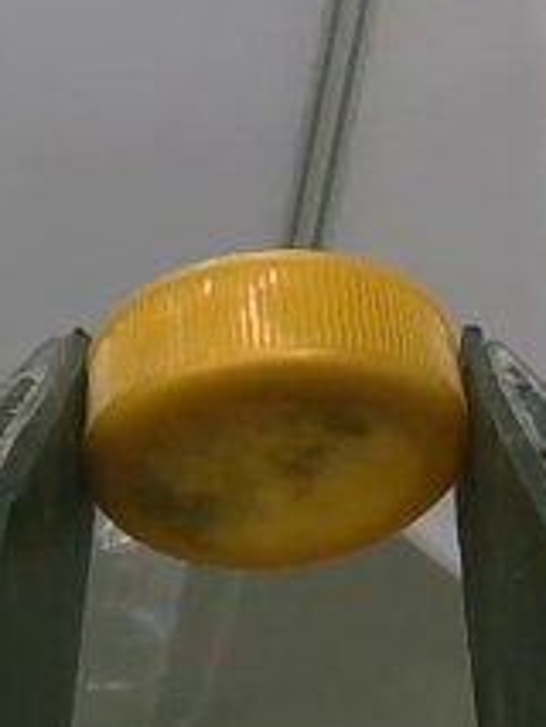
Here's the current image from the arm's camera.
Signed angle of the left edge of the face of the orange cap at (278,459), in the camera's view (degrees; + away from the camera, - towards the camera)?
-8

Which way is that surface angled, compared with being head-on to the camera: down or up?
Down

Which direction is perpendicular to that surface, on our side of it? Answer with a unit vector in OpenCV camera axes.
[0.07, 0.77, -0.63]

